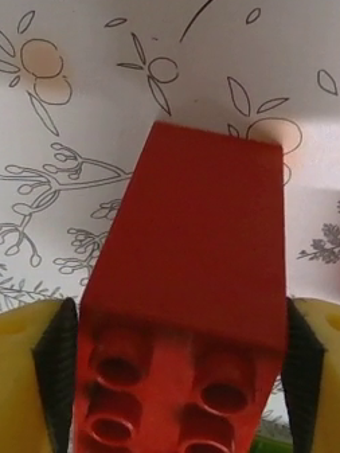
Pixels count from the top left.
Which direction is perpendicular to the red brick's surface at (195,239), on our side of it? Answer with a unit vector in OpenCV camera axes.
[0.12, -0.74, -0.67]

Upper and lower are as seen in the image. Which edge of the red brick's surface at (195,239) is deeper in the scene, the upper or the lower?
The upper edge

